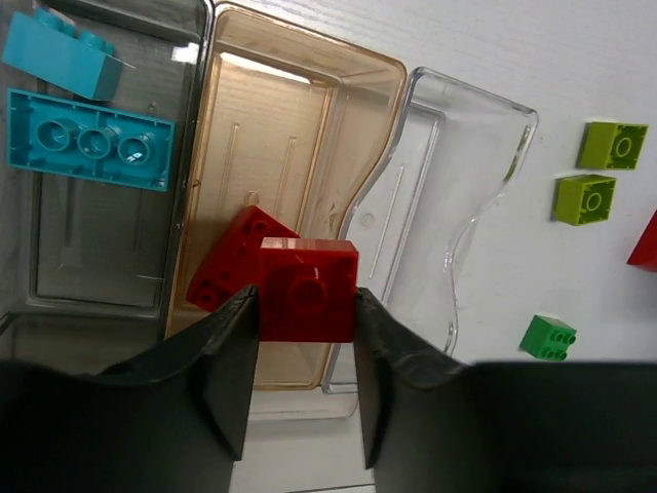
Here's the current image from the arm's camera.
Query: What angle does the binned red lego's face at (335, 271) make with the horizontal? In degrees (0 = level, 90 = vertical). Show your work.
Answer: Normal (right, down, forward): x=-0.01, y=0.24, z=-0.97
Up: x=0.34, y=0.33, z=-0.88
Result: 21°
